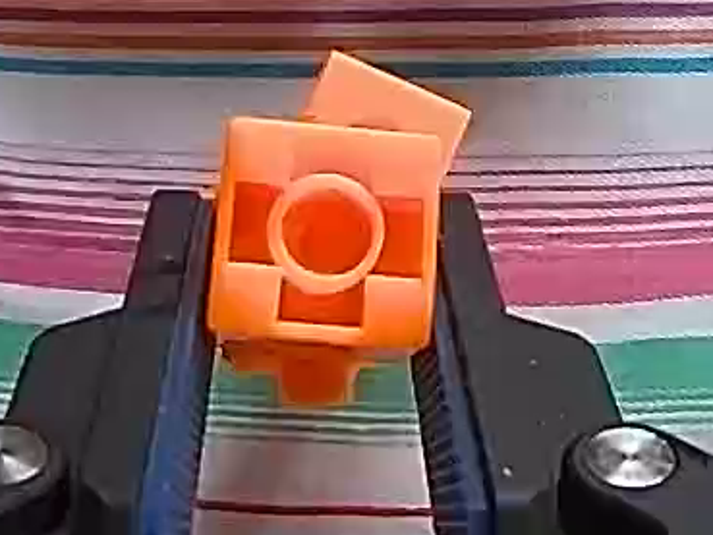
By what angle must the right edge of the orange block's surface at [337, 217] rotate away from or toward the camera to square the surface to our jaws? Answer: turn it away from the camera by 6°
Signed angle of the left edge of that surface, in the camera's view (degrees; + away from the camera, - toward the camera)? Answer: 4
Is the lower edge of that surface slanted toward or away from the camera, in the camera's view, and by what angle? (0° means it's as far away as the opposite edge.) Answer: toward by 16°
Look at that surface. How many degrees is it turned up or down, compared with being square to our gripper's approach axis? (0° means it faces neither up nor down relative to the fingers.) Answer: up by 45°
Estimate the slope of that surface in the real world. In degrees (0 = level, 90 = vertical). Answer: 6°
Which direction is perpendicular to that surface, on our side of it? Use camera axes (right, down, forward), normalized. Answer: (-0.06, -0.23, -0.97)
